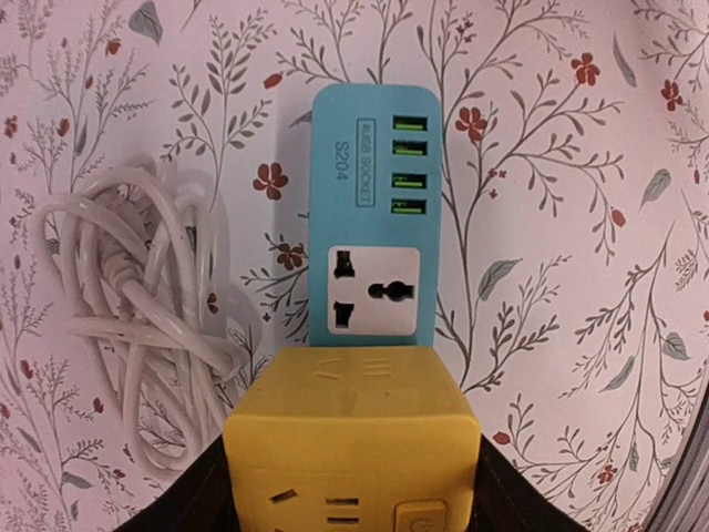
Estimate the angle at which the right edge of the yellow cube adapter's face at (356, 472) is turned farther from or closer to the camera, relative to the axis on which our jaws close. 2° closer to the camera.
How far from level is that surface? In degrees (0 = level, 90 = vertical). 7°.
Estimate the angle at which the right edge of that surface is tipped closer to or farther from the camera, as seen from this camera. 2° closer to the camera.
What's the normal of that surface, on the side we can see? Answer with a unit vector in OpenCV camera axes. (-0.03, 0.03, -1.00)
